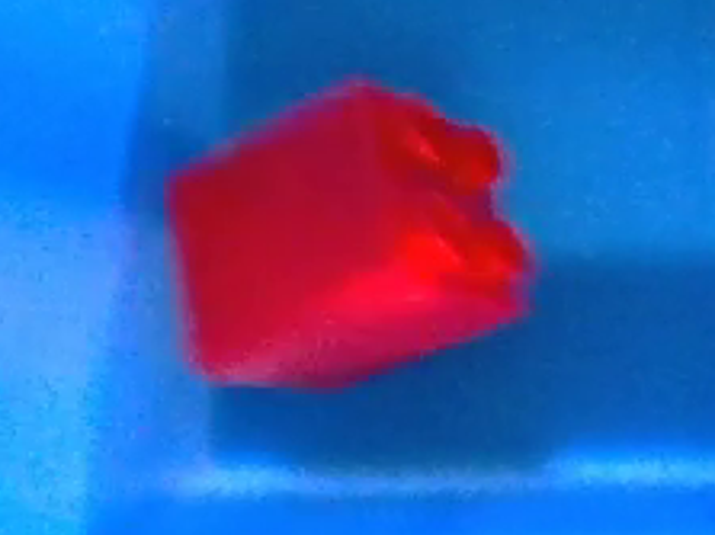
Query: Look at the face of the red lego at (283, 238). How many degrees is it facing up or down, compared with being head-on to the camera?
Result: 4° up.
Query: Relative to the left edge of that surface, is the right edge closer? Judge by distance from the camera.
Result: Yes.
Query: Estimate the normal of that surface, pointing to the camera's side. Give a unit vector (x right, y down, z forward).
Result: (-0.59, -0.03, -0.80)
